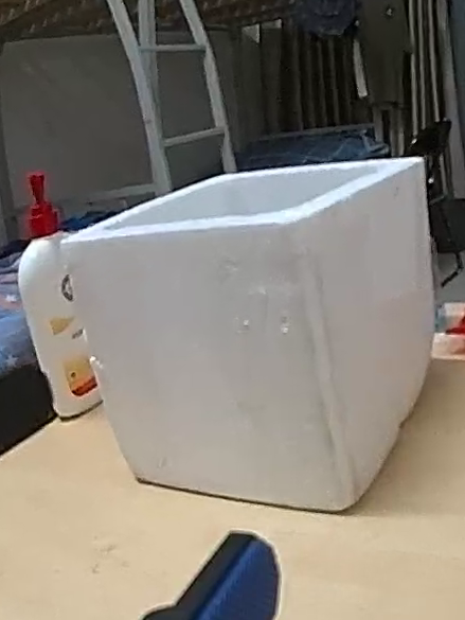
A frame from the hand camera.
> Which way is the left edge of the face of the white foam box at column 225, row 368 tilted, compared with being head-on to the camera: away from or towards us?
Away from us
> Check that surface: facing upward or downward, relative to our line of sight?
Downward
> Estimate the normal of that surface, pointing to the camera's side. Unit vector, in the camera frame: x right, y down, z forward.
[-0.54, 0.36, -0.76]
